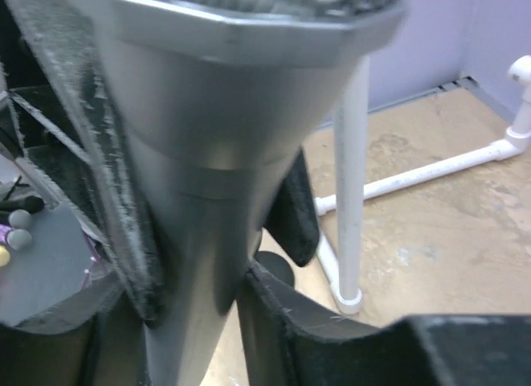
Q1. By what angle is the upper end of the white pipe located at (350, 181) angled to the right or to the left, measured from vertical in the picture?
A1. right by 1°

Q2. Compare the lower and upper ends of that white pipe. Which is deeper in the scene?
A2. lower

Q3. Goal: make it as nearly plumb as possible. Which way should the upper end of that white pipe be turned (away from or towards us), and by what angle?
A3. 0°

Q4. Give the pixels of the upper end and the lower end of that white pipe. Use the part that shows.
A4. (352, 58) and (347, 300)

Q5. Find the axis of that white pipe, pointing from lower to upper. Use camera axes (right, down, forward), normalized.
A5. [-0.16, -0.65, -0.74]

